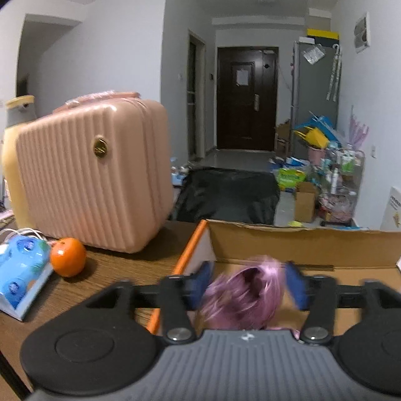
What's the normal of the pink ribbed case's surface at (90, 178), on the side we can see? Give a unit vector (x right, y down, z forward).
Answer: x=-0.26, y=0.40, z=-0.88
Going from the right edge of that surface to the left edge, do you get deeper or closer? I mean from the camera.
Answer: deeper
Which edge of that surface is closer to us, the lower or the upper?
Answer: the upper edge
